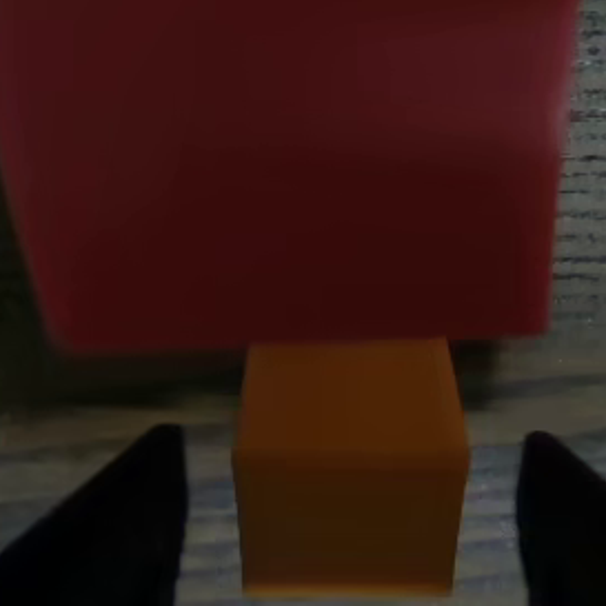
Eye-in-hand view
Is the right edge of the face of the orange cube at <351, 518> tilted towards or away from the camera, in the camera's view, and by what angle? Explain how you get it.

Normal (right, down, forward): [-0.06, 0.50, -0.86]
Result: 0 degrees

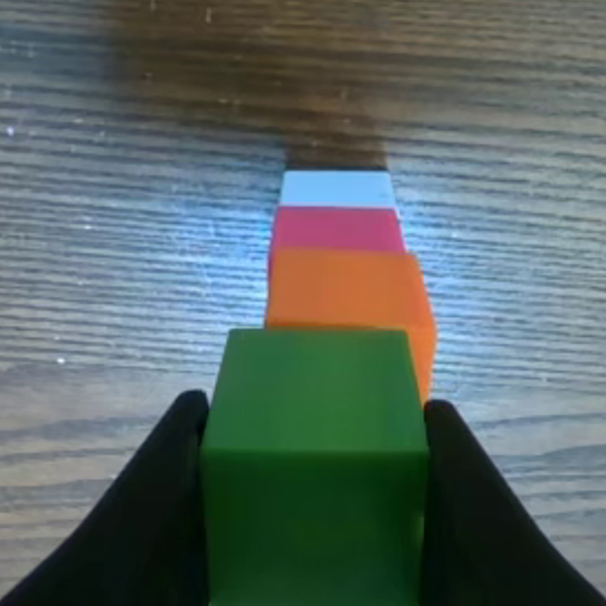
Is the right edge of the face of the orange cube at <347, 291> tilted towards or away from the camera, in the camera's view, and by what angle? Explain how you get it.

Normal (right, down, forward): [0.00, -0.81, -0.59]
Result: 3 degrees away

